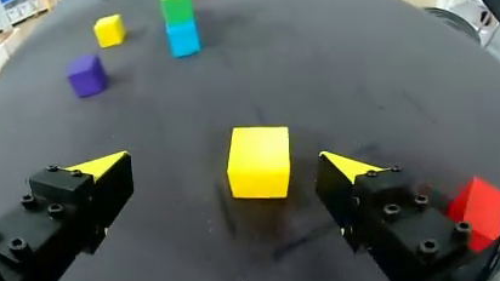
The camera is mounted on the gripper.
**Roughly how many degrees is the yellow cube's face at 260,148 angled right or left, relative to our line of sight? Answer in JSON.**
{"direction": "left", "degrees": 4}

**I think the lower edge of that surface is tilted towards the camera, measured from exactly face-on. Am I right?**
yes

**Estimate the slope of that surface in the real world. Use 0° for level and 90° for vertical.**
1 deg

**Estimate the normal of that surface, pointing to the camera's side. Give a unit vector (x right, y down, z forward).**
x=-0.09, y=-0.62, z=-0.78

